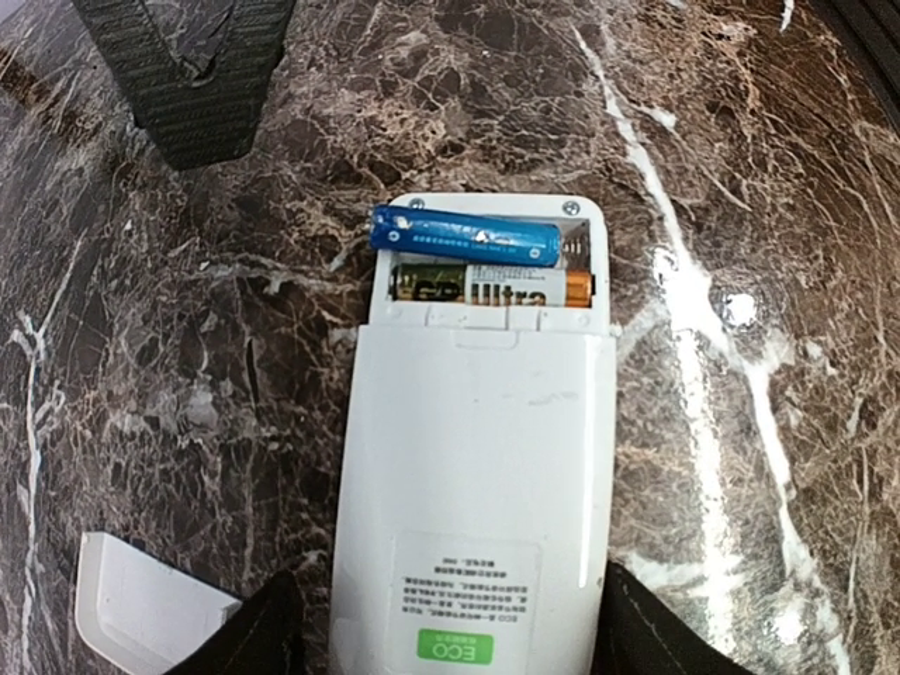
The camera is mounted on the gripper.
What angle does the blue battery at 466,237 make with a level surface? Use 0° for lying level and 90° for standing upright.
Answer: 8 degrees.
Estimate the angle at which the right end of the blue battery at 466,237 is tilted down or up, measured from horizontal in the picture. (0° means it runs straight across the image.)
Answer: 7 degrees down.
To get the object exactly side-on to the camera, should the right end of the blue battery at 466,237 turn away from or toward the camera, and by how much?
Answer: Turn it 1 degree away from the camera.
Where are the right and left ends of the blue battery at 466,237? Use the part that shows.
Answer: 560,250 and 371,227
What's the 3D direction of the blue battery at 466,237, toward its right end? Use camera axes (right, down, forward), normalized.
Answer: x=0.99, y=0.13, z=-0.03
